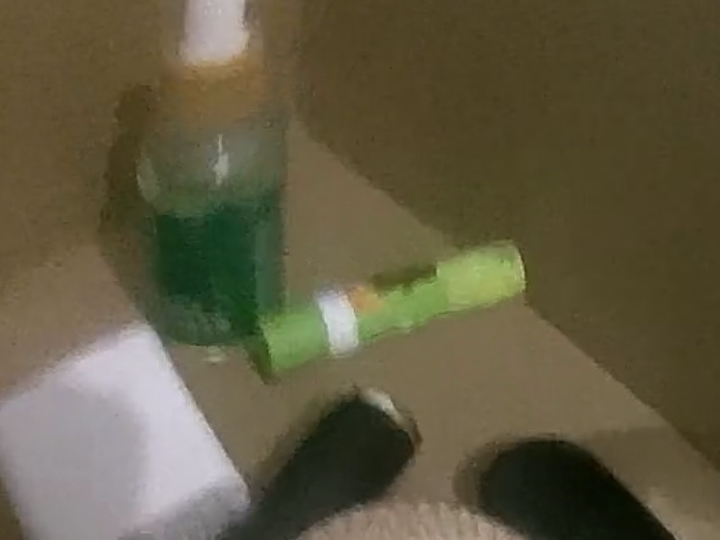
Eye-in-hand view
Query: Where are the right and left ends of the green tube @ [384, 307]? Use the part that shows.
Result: [524, 264] and [246, 358]
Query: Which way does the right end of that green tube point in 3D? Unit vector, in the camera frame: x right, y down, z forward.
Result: x=0.91, y=-0.27, z=0.31
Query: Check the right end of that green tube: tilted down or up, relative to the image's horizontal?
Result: Up
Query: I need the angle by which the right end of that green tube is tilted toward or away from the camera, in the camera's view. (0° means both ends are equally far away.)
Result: 19° away
